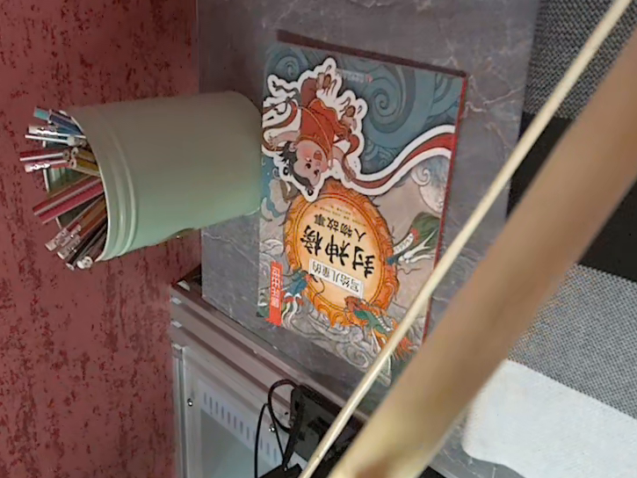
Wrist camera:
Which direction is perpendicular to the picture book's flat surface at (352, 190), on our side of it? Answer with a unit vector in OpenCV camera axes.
x=-0.64, y=0.27, z=-0.72

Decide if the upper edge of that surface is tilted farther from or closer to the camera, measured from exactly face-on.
closer

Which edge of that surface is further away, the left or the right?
left

